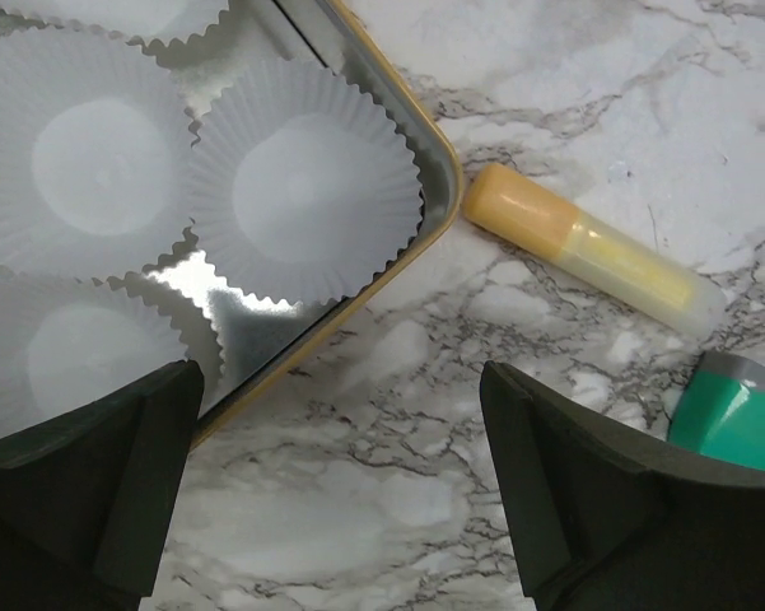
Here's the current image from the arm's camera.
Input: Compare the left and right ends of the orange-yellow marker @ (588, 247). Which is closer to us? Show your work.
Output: Ends: right (720, 321); left (474, 183)
Axis, left to right (right, down, forward): [0.88, 0.43, 0.20]
Result: left
